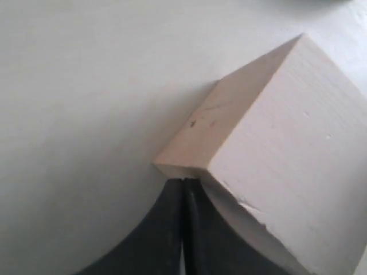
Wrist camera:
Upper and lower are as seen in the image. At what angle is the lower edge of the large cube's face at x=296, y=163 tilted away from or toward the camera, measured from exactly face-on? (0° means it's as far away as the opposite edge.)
1° toward.

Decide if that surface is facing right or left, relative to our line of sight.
Right.

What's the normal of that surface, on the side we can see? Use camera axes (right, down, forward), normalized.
[0.36, -0.08, -0.93]

